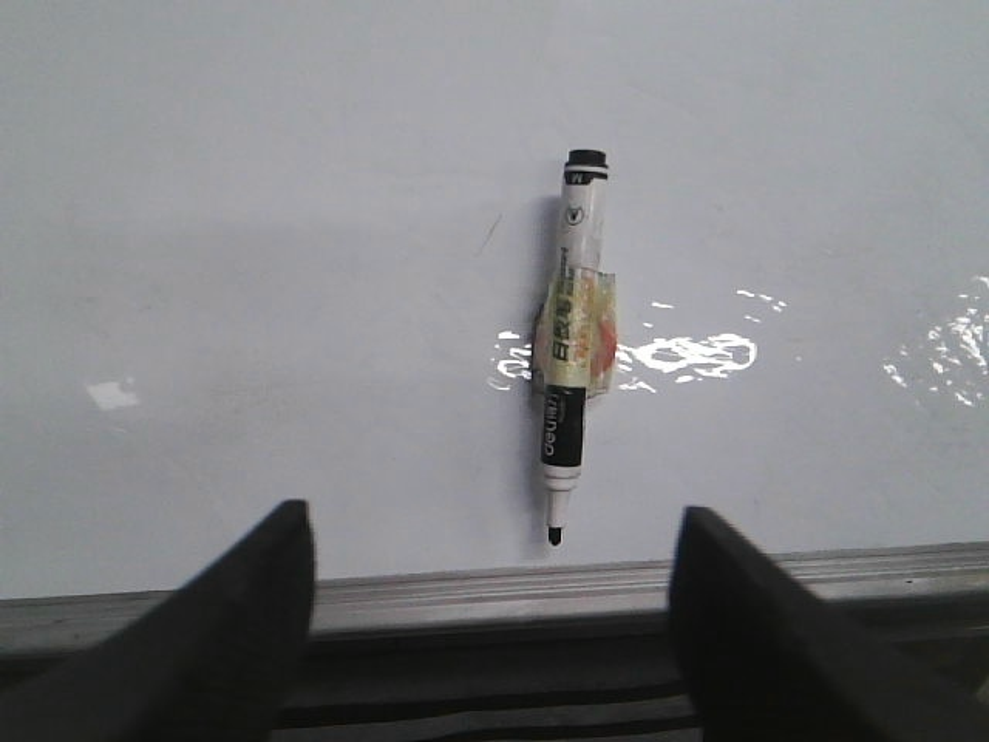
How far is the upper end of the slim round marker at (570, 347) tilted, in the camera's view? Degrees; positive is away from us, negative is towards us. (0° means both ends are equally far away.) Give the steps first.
Ends: upper (586, 150); lower (555, 545)
Axis, lower to upper (right, down, forward): x=0.07, y=-0.99, z=-0.13
Result: -6
